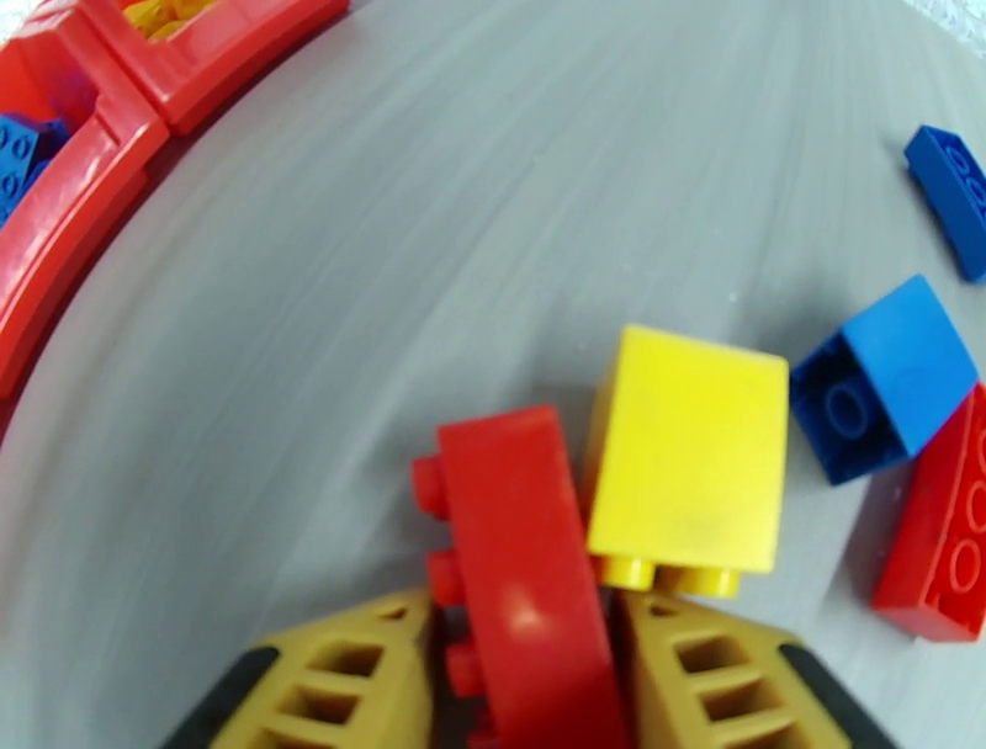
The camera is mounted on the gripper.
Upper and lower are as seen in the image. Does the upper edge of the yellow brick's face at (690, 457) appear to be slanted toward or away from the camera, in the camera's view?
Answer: away from the camera
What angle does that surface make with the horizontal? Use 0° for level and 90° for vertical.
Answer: 1°
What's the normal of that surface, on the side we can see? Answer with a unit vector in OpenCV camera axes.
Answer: [-0.03, -0.35, -0.94]
